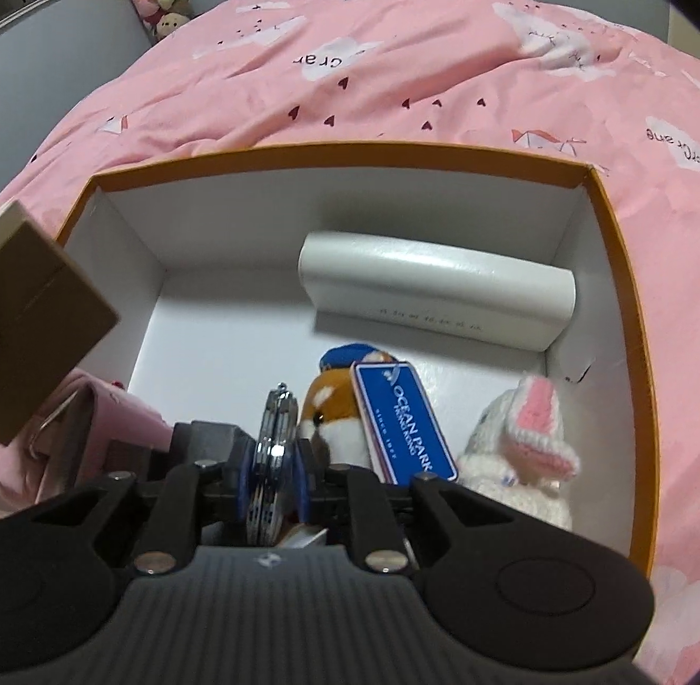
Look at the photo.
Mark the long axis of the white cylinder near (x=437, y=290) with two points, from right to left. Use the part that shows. (x=572, y=318) and (x=297, y=269)
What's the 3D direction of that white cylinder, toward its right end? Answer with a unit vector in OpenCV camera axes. x=0.96, y=0.18, z=-0.19
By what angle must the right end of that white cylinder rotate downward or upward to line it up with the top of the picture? Turn it up by 10 degrees
